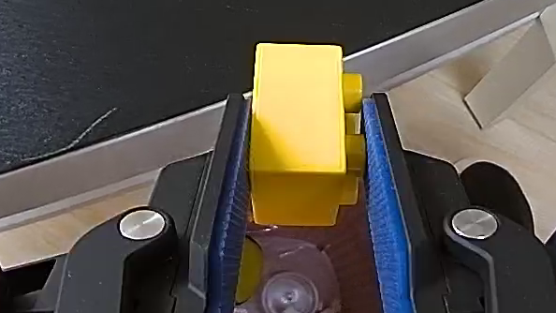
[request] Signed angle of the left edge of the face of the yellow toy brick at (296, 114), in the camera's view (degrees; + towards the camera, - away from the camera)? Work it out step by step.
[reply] Normal (right, down, forward): x=0.02, y=-0.33, z=-0.94
Result: 3
